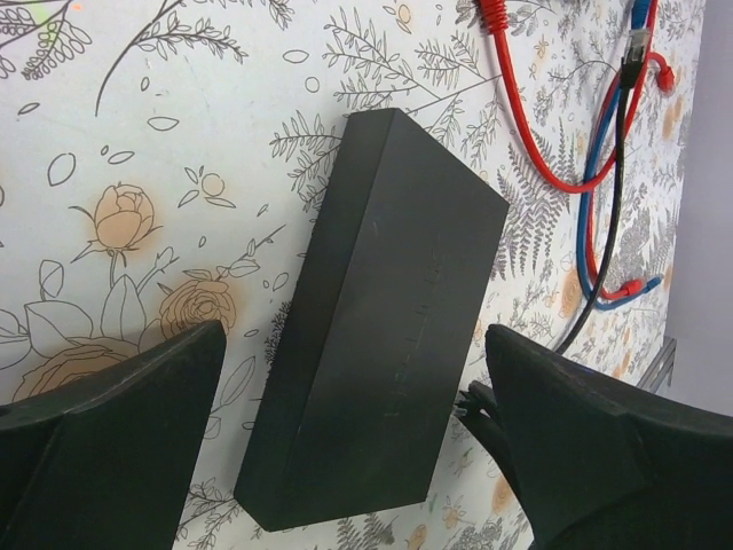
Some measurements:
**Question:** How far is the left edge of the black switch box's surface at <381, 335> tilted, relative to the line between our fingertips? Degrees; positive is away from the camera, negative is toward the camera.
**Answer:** -43

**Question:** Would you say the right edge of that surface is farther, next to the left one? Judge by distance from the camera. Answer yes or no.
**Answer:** Yes

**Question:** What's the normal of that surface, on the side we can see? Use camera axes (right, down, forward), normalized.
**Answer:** [0.69, 0.16, -0.70]

